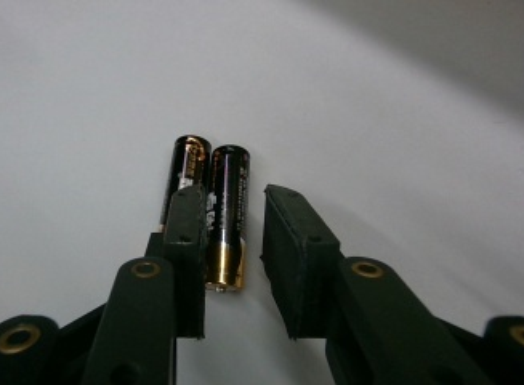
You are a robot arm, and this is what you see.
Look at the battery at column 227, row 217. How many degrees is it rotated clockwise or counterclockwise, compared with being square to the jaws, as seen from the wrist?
clockwise by 6°
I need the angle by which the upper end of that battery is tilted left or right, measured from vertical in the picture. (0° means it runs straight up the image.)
right by 3°
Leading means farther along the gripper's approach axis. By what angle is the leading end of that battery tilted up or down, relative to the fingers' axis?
up by 47°
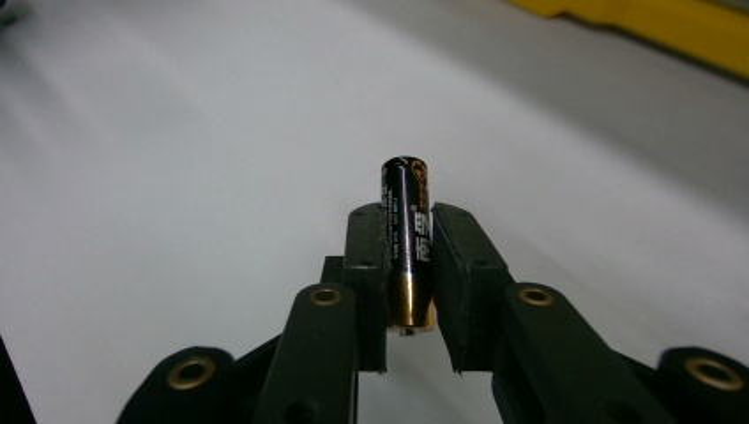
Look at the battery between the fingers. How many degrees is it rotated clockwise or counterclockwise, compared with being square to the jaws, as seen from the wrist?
counterclockwise by 1°
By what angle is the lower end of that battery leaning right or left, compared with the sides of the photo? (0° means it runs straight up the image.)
right by 2°
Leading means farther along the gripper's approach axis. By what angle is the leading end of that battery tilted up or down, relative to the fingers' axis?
up by 51°
